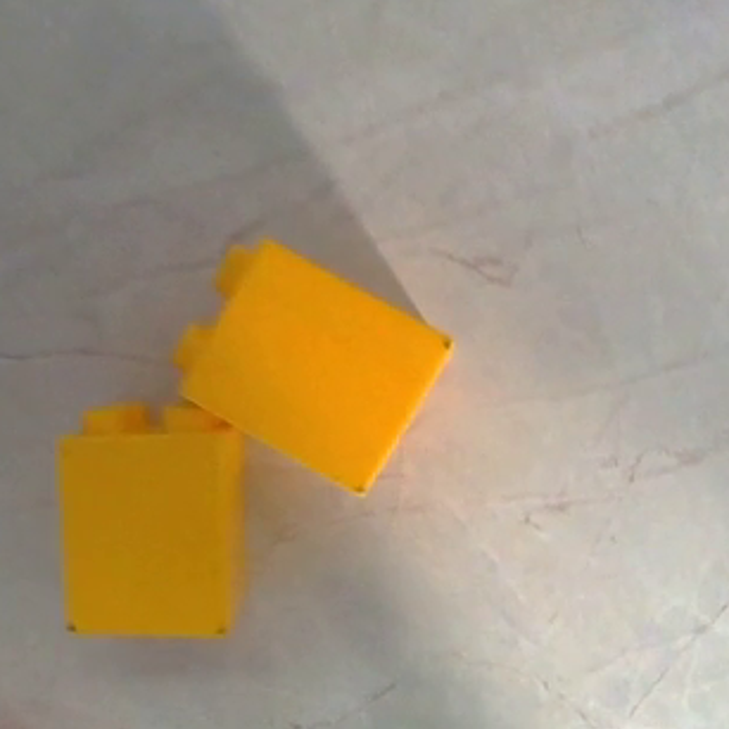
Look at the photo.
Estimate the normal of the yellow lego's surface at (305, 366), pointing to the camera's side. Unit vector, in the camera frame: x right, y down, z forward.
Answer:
[0.01, 0.03, -1.00]
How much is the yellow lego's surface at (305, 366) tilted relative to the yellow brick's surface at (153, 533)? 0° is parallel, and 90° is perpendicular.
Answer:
2 degrees
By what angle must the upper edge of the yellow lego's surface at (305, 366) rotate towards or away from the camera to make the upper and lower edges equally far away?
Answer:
Turn it away from the camera by 2 degrees
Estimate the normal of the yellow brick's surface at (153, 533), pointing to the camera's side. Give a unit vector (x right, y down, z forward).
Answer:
[0.04, 0.02, -1.00]
